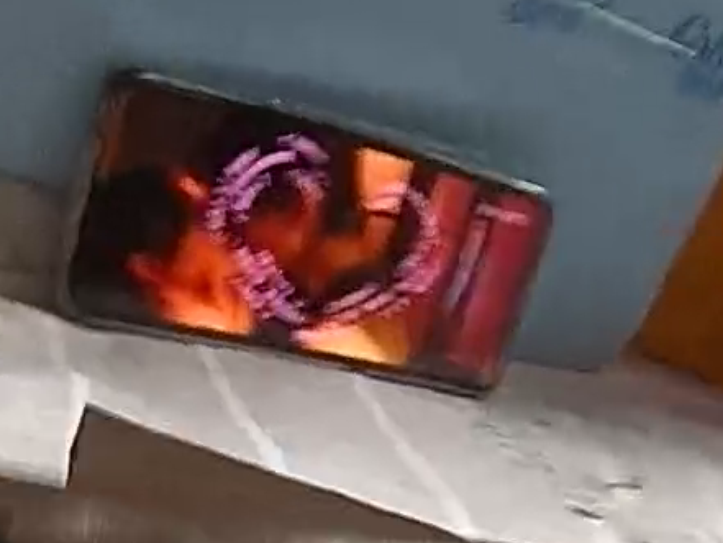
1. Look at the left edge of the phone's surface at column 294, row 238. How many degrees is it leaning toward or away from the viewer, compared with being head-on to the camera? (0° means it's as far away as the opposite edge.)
27° toward the viewer
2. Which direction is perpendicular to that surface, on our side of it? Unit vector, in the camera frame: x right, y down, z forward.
(0.49, 0.16, -0.86)
